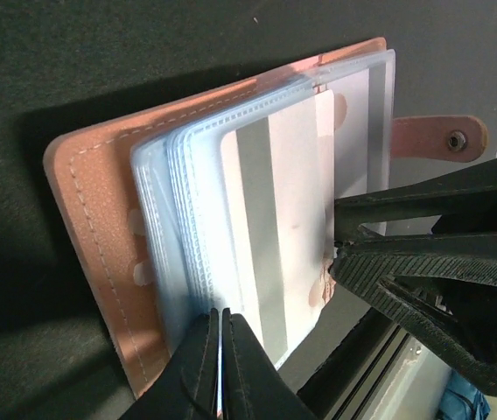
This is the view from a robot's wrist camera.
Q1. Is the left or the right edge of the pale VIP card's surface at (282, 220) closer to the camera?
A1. The left edge.

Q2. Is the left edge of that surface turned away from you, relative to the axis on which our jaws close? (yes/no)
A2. No.

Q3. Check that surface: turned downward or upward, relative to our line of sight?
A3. Downward.

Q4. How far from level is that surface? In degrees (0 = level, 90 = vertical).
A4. 2°.

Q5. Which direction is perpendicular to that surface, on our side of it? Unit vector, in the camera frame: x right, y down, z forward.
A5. (0.79, 0.19, -0.59)

